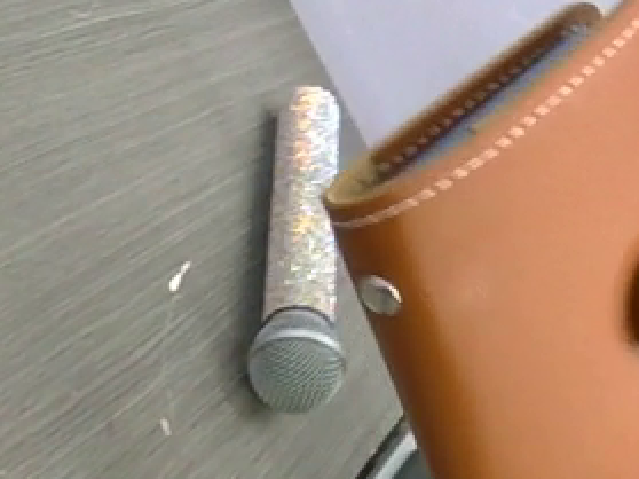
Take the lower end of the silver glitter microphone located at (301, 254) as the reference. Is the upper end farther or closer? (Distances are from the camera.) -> farther
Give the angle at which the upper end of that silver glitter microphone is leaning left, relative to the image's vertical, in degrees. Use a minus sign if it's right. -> -2
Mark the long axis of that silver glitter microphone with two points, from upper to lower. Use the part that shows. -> (307, 87) and (296, 412)
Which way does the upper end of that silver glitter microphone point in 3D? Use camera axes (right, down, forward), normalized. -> [0.01, -0.68, 0.73]
